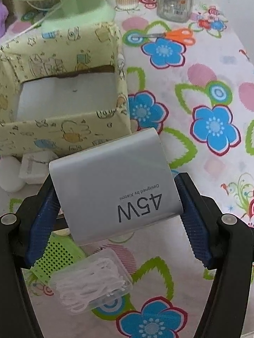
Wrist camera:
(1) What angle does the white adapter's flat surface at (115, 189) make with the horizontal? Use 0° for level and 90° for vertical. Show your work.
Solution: Normal (right, down, forward): (0.01, 0.01, -1.00)
Up: (-0.05, -0.29, -0.96)
Result: 18 deg.
